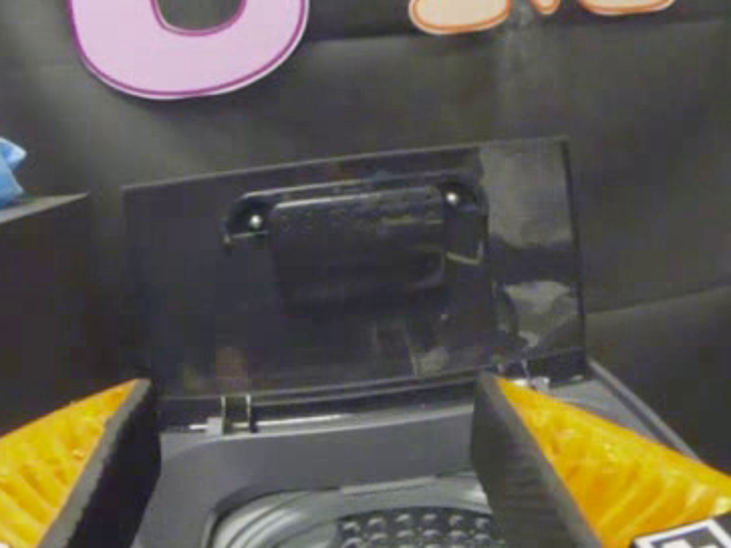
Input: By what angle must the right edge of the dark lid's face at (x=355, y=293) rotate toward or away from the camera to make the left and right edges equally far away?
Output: Turn it toward the camera by 3 deg.
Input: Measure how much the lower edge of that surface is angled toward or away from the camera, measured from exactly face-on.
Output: Away from the camera by 16 deg.
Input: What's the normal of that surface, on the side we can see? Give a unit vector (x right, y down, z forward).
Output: (0.07, 0.25, -0.97)
